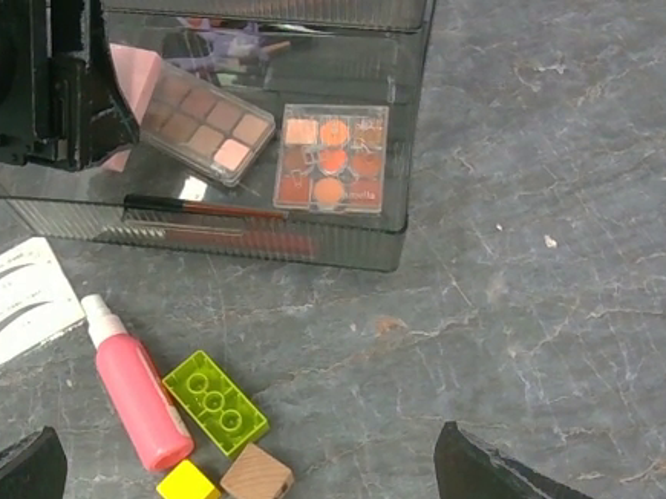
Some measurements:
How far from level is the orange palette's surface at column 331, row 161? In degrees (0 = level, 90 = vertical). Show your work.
Normal (right, down, forward): (-0.11, -0.42, -0.90)
Up: (0.00, -0.51, -0.86)
Result: 8°.
